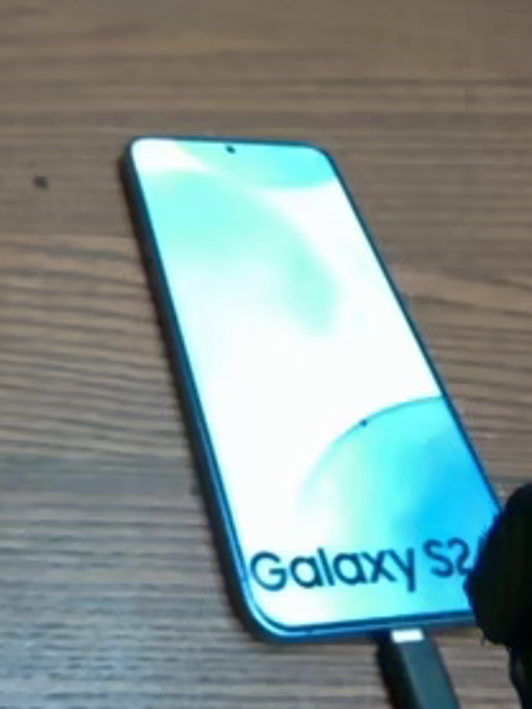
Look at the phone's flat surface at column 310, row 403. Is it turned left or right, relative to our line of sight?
right

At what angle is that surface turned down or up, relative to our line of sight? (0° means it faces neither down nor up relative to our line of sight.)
up by 33 deg

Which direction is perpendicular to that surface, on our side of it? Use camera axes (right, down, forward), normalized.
x=0.35, y=-0.54, z=-0.76

